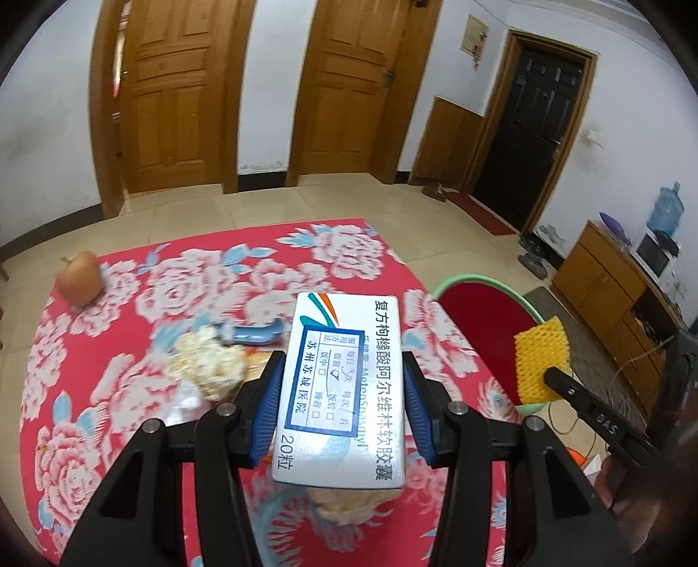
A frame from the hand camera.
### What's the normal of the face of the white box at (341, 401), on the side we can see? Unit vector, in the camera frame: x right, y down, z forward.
(0.05, -0.66, -0.75)

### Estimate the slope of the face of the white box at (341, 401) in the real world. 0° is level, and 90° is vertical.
12 degrees

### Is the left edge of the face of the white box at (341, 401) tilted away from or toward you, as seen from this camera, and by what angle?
toward me by 1 degree

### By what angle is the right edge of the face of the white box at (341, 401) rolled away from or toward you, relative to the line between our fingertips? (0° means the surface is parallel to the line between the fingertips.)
away from me by 1 degree

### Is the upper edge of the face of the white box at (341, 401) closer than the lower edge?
no

